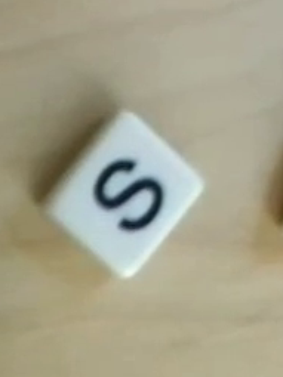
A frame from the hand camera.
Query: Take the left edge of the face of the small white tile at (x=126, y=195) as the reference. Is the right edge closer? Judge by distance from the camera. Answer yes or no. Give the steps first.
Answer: Normal (right, down, forward): x=0.43, y=0.03, z=-0.90
Result: No.
